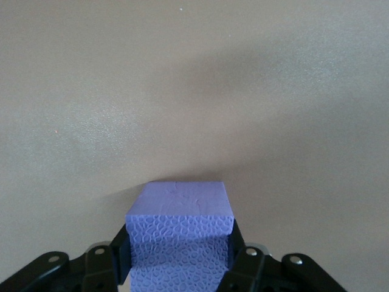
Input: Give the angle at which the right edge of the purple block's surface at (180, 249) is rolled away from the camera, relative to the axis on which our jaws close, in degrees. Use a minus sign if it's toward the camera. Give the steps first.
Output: Normal (right, down, forward): [0.01, 0.13, -0.99]
Line between the fingertips: [1.00, -0.02, -0.01]
Result: 1
